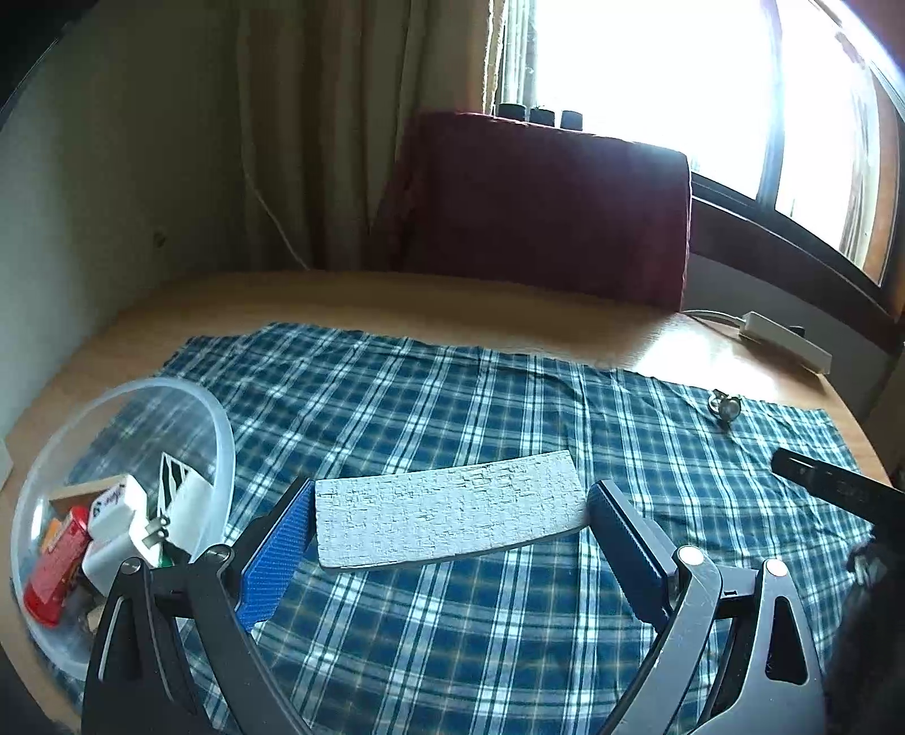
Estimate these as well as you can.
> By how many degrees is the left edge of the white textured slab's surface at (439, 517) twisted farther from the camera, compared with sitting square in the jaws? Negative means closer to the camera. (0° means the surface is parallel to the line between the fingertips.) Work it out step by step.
Normal (right, down, forward): x=0.02, y=-0.69, z=-0.72
Line between the fingertips: x=1.00, y=0.01, z=0.01
Result: -1
